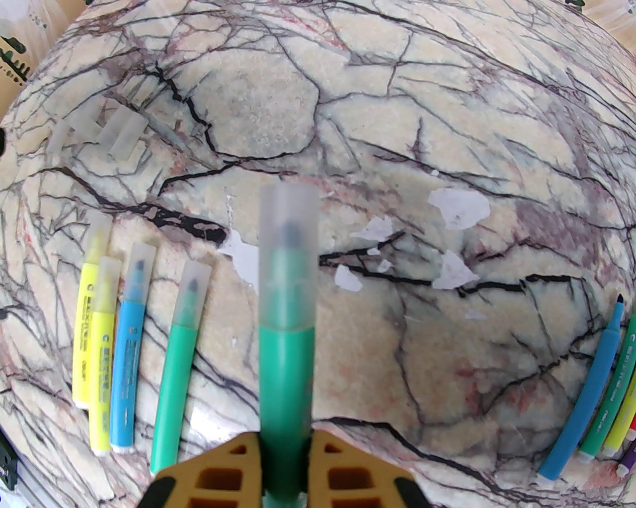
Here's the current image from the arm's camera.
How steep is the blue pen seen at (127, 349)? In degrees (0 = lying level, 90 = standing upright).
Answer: 1 degree.
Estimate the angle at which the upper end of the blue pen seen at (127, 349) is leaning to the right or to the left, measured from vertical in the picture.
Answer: 7 degrees to the right.
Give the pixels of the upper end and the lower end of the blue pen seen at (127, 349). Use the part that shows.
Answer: (145, 243) and (120, 453)
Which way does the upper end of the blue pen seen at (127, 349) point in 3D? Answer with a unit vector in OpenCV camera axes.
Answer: [0.11, -0.96, 0.25]
